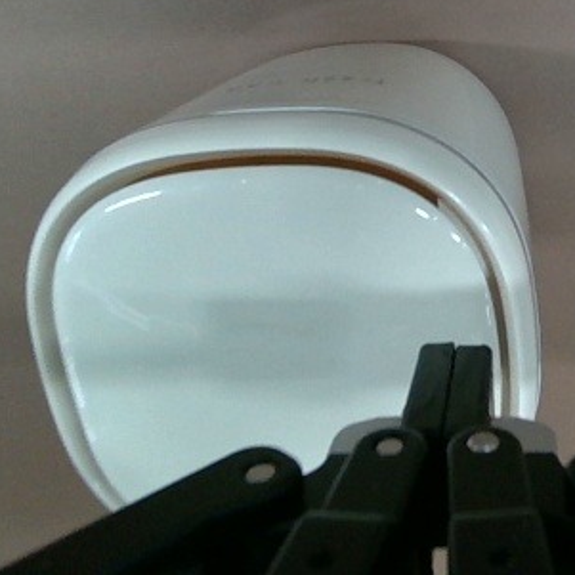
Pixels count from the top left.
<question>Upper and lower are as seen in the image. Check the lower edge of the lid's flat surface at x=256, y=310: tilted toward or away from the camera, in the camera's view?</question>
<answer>away</answer>
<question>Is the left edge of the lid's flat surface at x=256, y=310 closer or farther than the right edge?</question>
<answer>farther</answer>
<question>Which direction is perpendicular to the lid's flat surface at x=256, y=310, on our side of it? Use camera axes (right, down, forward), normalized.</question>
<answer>[-0.27, 0.48, -0.83]</answer>
